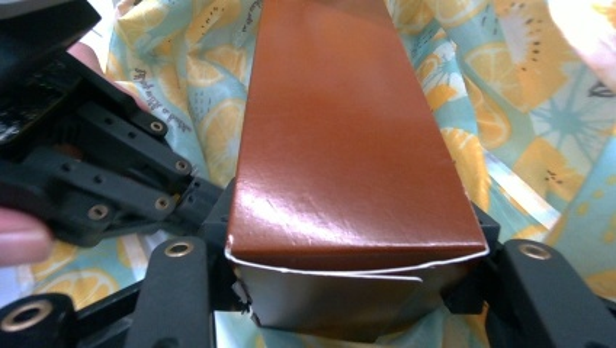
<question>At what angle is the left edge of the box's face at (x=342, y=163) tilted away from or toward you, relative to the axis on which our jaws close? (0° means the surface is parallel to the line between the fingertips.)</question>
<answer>Toward me by 1°.</answer>
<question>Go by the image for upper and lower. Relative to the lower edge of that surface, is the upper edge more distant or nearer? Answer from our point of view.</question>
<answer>More distant.</answer>
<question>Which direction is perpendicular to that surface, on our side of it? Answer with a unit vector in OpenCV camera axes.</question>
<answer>x=0.02, y=-0.62, z=-0.79</answer>
